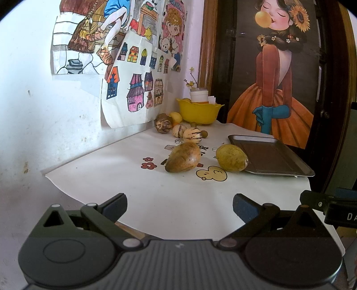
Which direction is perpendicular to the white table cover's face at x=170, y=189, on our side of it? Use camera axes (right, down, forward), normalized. x=0.11, y=-0.94, z=-0.33
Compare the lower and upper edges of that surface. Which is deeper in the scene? upper
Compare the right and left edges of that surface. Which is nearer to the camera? left
